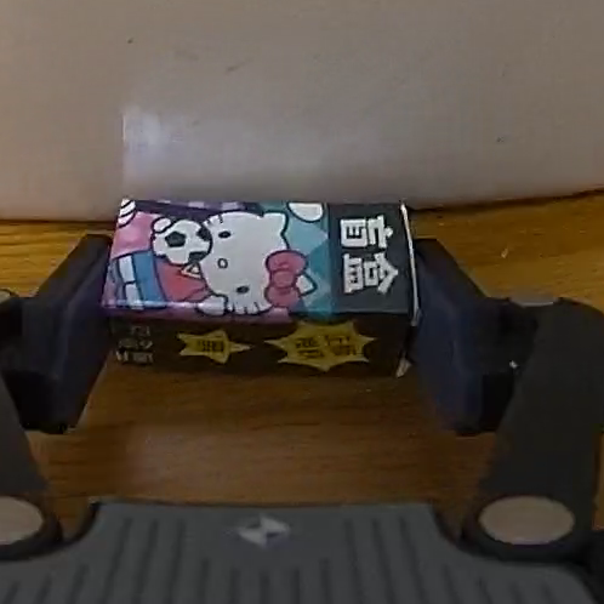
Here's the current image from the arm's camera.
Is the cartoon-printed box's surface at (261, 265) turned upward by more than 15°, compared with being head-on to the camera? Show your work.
Normal (right, down, forward): x=0.04, y=-0.51, z=-0.86
Result: yes
